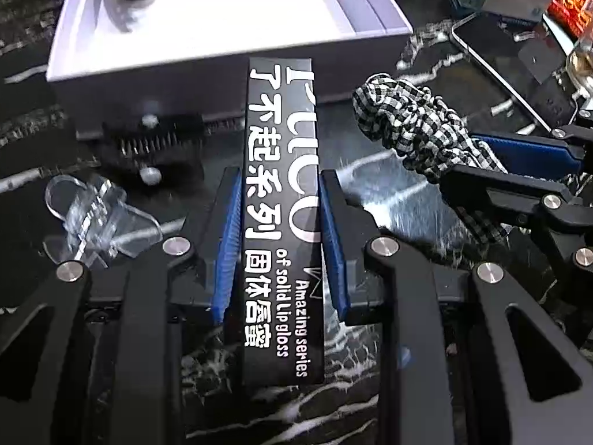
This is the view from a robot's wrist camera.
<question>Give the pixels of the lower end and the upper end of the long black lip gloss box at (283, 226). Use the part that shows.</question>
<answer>(287, 392) and (279, 56)</answer>
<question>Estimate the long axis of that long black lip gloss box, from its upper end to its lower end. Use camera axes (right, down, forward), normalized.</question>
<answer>x=0.04, y=0.99, z=-0.12</answer>
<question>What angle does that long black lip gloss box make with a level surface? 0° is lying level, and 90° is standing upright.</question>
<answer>9°</answer>
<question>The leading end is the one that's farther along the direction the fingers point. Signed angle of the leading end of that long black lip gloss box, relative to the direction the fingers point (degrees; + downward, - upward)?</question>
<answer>-46</answer>
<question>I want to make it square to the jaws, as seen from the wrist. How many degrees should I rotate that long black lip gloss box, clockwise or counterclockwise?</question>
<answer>turn it 1° CW</answer>
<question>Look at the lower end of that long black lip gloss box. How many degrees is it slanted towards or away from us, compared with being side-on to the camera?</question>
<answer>8° towards</answer>
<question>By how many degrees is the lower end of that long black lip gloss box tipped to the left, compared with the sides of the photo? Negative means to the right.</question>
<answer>-1</answer>
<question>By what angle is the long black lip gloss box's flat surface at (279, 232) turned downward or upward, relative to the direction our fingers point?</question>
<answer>44° up</answer>
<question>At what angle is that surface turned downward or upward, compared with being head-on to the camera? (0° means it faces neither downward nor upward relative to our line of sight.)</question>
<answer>6° up</answer>
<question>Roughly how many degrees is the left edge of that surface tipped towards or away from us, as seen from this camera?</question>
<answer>6° towards</answer>
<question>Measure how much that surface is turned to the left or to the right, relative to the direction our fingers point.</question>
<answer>7° right</answer>
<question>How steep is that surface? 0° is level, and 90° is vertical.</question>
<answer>9°</answer>
